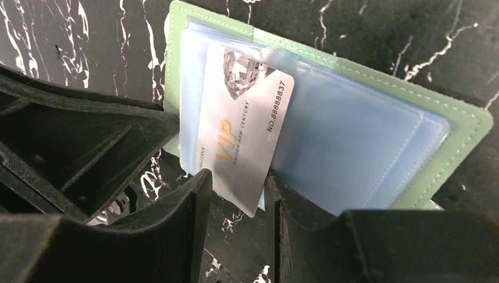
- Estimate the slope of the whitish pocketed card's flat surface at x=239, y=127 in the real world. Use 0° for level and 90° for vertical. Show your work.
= Normal (right, down, forward): (-0.51, 0.34, -0.79)
Up: (-0.55, 0.35, -0.75)
Result: 3 degrees
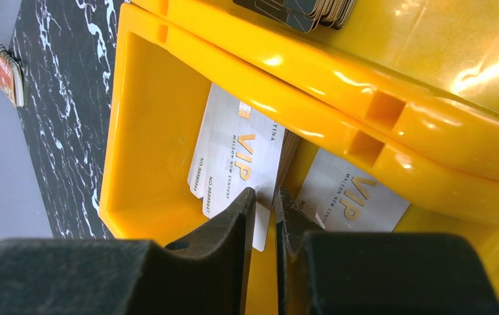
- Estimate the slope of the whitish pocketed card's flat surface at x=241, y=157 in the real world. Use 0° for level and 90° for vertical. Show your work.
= Normal (right, down, forward): (-0.66, 0.14, -0.74)
Up: (-0.68, 0.14, -0.72)
Result: 2 degrees
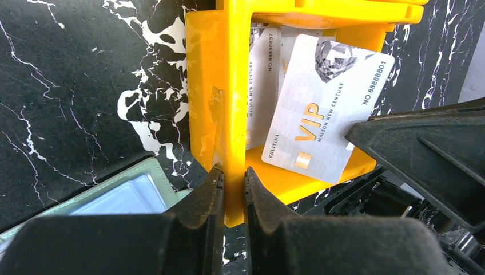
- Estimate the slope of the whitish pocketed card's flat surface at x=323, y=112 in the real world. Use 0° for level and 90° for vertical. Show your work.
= Normal (right, down, forward): (-0.25, 0.35, -0.90)
Up: (0.52, 0.37, -0.77)
Result: 46 degrees
